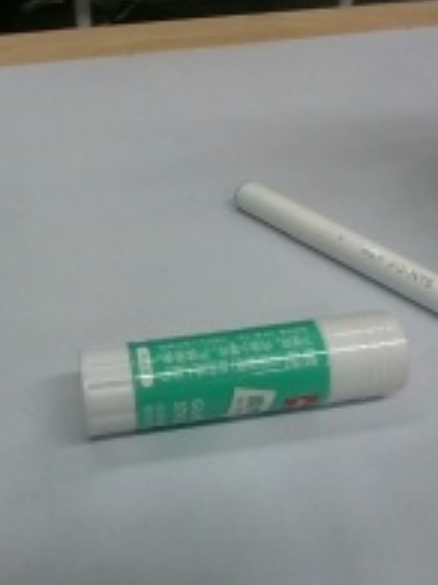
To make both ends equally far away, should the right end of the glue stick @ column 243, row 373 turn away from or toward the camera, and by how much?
turn it 13° toward the camera

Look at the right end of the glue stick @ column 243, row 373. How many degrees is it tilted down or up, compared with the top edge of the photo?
8° up

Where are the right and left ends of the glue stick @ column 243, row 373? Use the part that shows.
column 407, row 348 and column 83, row 397

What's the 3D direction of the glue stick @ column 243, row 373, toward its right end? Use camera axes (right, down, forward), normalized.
x=0.97, y=-0.13, z=0.20

